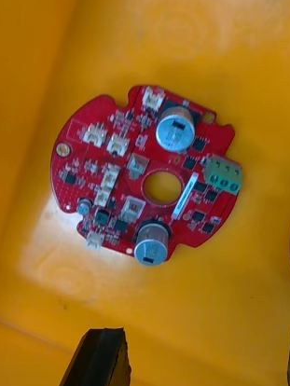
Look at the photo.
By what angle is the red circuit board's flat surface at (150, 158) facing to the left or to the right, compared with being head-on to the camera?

6 degrees left

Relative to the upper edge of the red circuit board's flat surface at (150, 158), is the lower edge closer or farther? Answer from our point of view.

farther

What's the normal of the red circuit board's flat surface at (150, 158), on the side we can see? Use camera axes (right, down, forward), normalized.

[-0.10, 0.48, -0.87]

